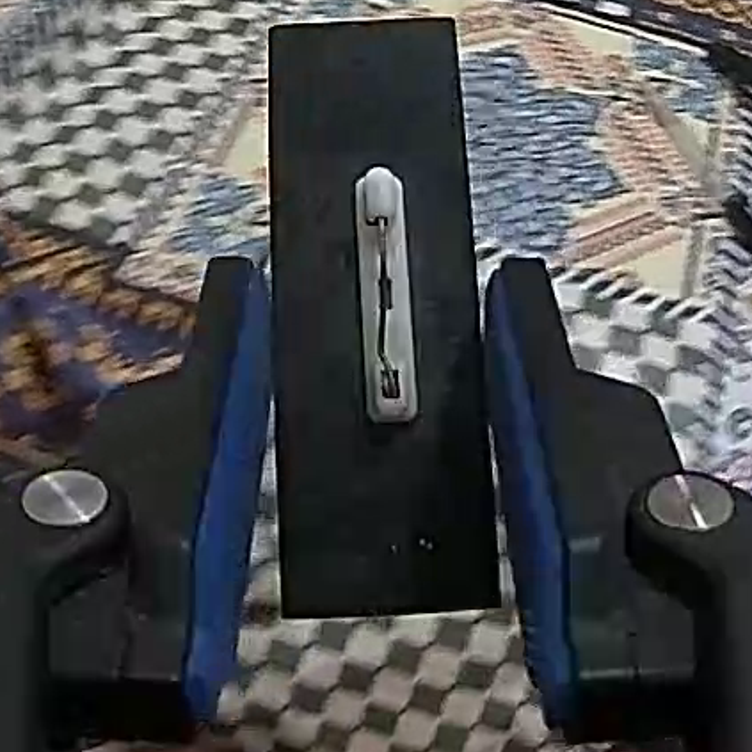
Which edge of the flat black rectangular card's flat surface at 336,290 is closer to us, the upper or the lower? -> Lower.
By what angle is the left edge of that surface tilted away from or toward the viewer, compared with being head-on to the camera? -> 5° away.
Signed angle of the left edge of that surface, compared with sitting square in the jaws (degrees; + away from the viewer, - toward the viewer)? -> 4
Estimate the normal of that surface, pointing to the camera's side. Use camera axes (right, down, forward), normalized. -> [-0.06, -0.22, -0.97]
